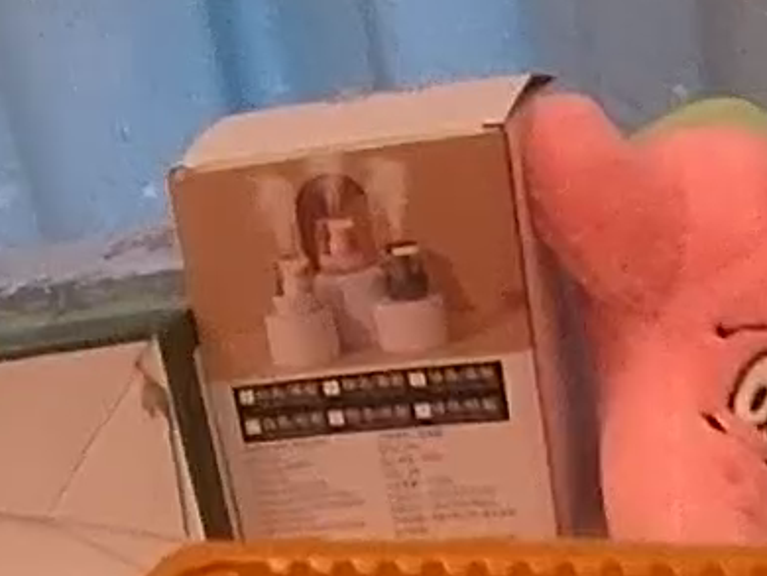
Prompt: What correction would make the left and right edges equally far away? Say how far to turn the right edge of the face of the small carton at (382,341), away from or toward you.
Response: turn it away from me by 14°

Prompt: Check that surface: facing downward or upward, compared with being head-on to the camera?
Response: down

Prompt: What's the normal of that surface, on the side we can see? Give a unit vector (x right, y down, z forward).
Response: [-0.24, 0.28, -0.93]

